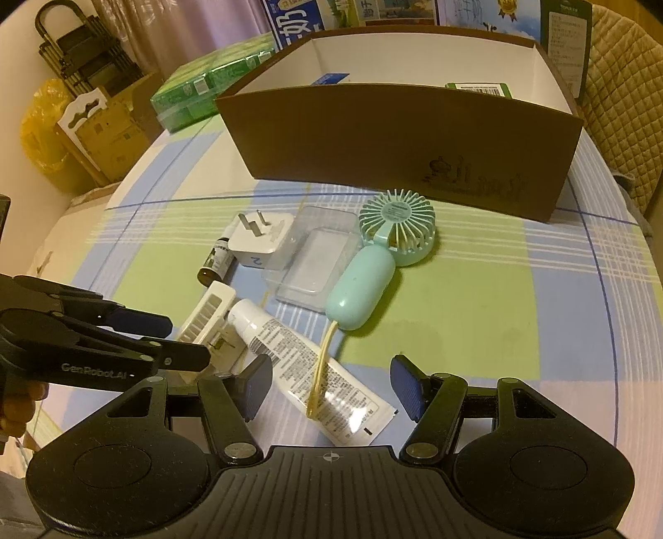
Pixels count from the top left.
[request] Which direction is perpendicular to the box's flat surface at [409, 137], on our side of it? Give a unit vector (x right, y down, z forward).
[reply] x=-0.37, y=0.82, z=-0.44
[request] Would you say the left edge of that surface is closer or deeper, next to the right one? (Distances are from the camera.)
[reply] deeper
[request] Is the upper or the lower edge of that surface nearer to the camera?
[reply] upper
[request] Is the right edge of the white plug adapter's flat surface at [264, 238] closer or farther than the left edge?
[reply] closer
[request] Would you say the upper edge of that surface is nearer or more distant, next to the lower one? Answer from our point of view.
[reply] more distant
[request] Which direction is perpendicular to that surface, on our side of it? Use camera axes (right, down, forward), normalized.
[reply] x=-0.23, y=-0.52, z=-0.82
